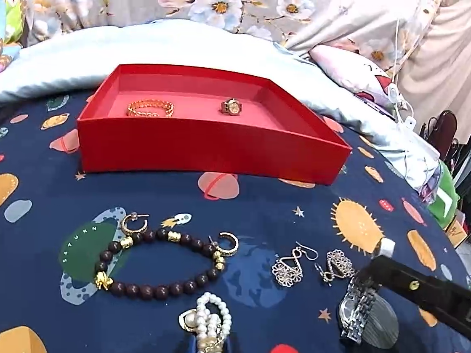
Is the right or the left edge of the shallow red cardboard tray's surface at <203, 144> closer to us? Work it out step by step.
Normal (right, down, forward): [0.22, 0.62, -0.75]
Result: left
